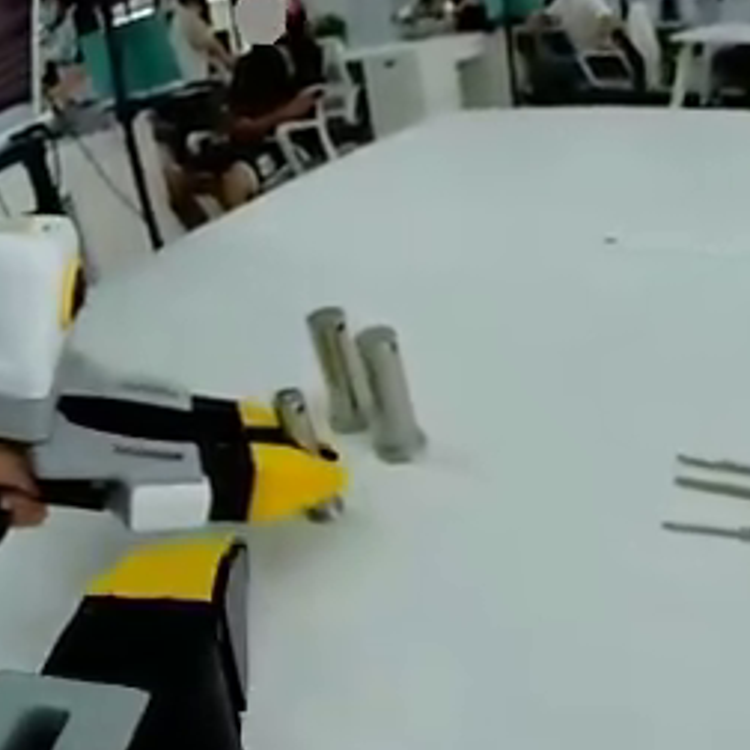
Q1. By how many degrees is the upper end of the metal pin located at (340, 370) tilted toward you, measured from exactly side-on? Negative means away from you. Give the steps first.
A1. Ends: upper (324, 308); lower (357, 431)
Axis, lower to upper (right, down, forward): x=-0.20, y=-0.84, z=-0.51
Result: 30

